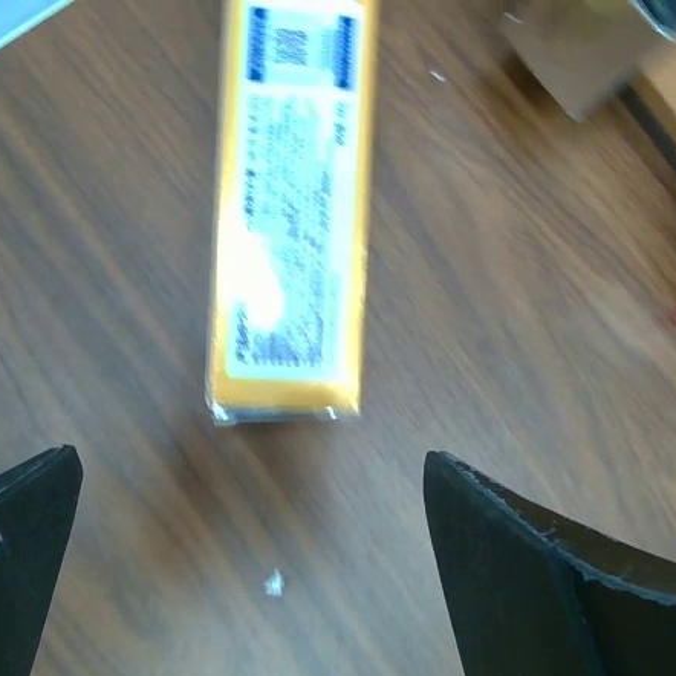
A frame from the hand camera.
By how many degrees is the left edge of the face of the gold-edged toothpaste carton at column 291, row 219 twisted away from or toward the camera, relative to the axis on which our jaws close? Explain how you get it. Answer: Normal (right, down, forward): [0.16, -0.06, -0.98]
Line between the fingertips: [0.99, 0.01, 0.11]
Result: 3° toward the camera.
